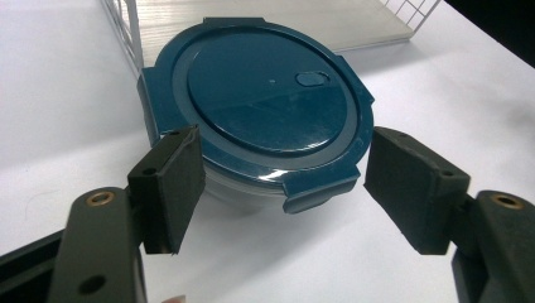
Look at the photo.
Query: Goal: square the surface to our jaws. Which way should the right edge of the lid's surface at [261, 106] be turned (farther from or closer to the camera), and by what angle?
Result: turn it closer to the camera by 14 degrees
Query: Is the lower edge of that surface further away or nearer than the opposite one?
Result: nearer
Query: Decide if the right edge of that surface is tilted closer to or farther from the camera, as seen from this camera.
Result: farther from the camera
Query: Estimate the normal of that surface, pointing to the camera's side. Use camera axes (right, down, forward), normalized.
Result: (0.24, -0.54, -0.81)
